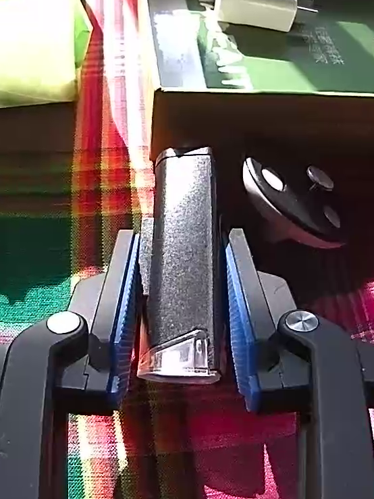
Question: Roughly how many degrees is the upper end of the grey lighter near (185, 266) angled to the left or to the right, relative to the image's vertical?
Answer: 1 degree right

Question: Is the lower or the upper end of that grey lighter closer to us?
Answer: Lower

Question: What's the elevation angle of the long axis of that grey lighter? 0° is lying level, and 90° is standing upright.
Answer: 2 degrees

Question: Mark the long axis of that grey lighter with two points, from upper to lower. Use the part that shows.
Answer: (185, 147) and (183, 383)

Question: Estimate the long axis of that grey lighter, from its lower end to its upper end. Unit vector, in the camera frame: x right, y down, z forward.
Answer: x=0.00, y=-0.93, z=0.36

